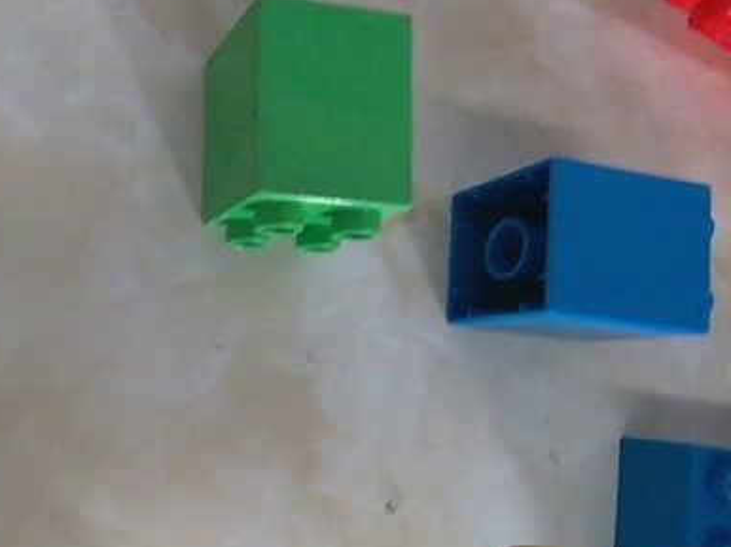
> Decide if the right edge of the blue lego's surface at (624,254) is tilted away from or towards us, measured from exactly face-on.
away
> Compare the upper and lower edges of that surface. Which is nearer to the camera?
lower
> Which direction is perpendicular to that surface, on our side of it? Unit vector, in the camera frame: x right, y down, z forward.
(0.49, -0.14, -0.86)
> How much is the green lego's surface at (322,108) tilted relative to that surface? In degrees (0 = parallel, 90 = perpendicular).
1 deg
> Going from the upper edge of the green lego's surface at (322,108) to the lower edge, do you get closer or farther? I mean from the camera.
closer
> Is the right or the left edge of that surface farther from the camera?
right
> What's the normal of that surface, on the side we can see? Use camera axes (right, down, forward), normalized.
(0.48, -0.13, -0.87)
